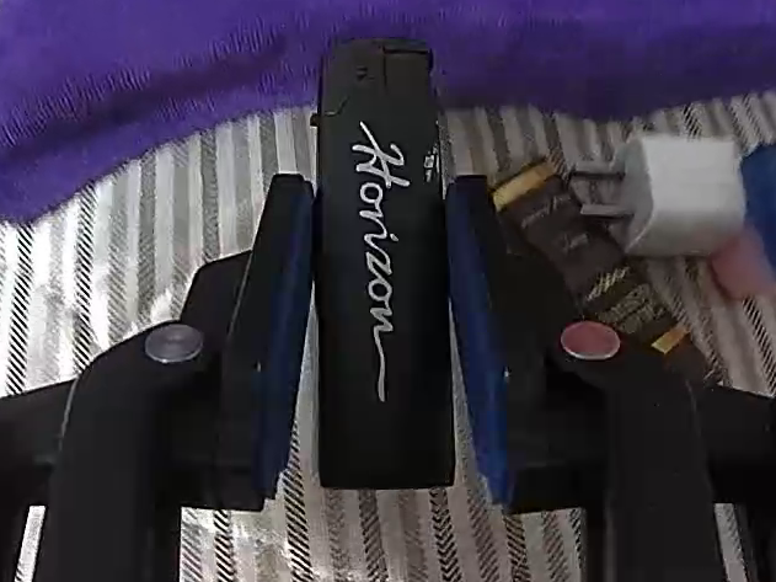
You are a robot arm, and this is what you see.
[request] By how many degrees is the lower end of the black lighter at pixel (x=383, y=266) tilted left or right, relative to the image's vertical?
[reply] 2 degrees right
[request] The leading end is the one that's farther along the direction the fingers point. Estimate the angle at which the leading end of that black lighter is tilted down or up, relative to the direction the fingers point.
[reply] 44 degrees up
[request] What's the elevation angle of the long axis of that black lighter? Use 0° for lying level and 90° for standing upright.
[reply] 10 degrees
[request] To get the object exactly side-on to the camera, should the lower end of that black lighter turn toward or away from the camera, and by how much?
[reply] Turn it 12 degrees away from the camera
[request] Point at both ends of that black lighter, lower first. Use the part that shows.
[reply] (x=390, y=491) and (x=375, y=39)
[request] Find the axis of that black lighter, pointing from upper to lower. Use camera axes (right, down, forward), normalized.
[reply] (0.03, 0.99, -0.15)
